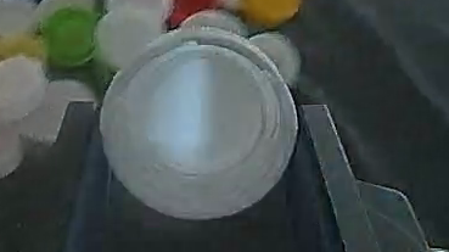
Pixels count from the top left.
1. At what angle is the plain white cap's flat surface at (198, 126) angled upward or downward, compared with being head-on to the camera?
Up by 3 degrees
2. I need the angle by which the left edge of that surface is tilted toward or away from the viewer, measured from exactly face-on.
Away by 5 degrees
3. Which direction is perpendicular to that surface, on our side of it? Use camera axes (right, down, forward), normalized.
[-0.06, -0.05, -1.00]
